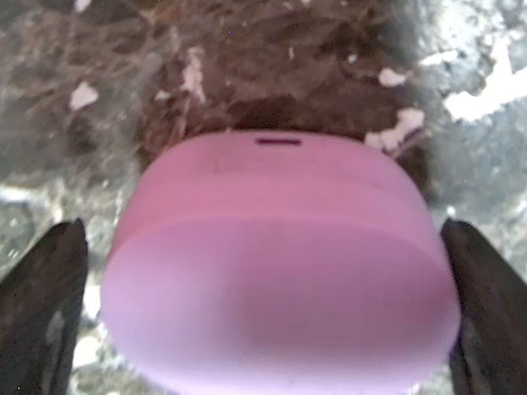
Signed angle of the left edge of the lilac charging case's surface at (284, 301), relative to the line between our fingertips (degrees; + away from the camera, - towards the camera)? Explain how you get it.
Normal (right, down, forward): [-0.04, 0.54, -0.84]
Line between the fingertips: [1.00, -0.01, 0.02]
Result: 3
